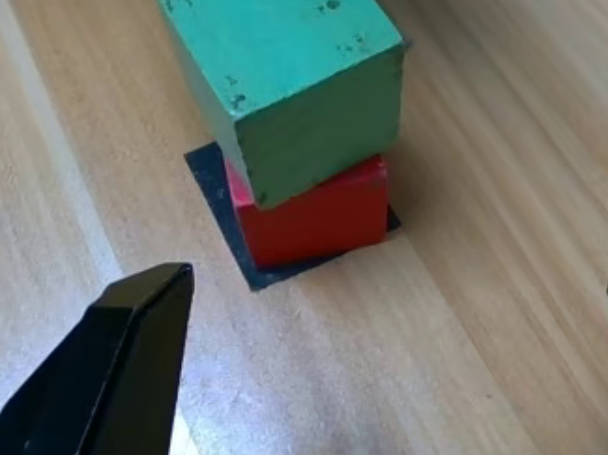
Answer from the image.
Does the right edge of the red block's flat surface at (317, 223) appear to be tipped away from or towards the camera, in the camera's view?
away
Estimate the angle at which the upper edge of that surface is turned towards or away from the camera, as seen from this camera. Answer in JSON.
{"direction": "towards", "degrees": 60}
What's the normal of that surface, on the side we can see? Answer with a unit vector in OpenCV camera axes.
(0.25, 0.84, -0.48)
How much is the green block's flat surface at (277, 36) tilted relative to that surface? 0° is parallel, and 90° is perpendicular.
88 degrees
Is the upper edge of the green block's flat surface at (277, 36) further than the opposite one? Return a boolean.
true
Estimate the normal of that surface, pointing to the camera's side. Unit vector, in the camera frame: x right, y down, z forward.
(-0.04, -0.51, -0.86)
